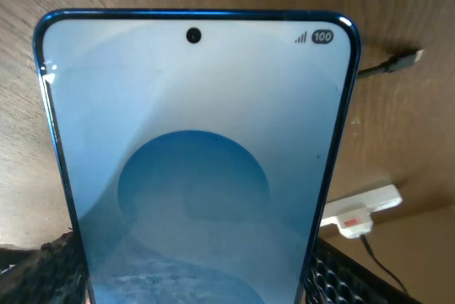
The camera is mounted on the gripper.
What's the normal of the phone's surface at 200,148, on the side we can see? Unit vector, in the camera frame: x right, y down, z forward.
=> x=0.06, y=0.38, z=-0.92
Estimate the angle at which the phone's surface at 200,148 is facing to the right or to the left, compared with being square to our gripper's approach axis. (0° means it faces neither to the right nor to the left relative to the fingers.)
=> Left by 2°.
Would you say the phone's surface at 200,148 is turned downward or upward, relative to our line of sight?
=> Down.
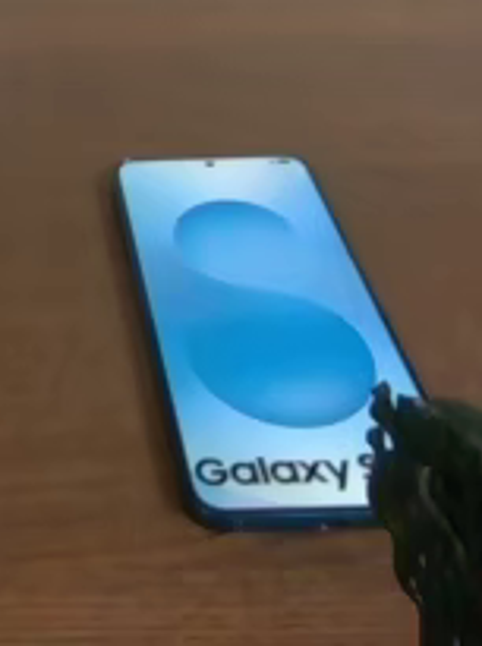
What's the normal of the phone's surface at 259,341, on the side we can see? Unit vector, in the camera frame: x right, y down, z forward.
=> x=0.13, y=-0.70, z=-0.70
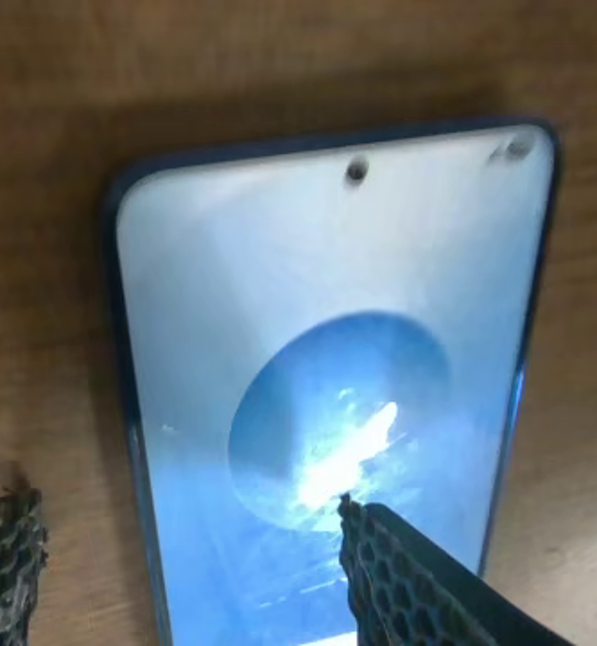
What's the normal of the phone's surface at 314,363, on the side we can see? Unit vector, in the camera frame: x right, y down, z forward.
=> x=0.42, y=0.37, z=-0.83
